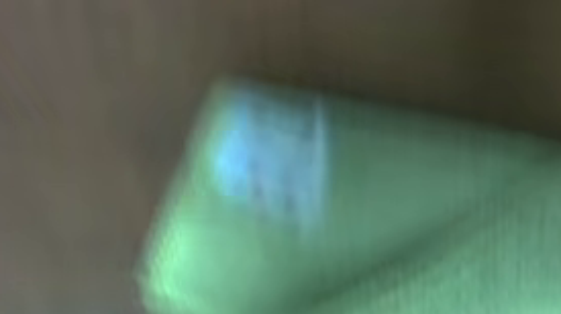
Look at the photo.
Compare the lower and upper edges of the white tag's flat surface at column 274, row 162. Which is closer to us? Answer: lower
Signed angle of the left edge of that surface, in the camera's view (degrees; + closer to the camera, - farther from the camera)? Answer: -1
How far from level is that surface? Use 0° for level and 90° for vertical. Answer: 0 deg
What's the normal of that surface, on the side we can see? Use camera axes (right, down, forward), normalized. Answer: x=-0.01, y=-0.21, z=-0.98
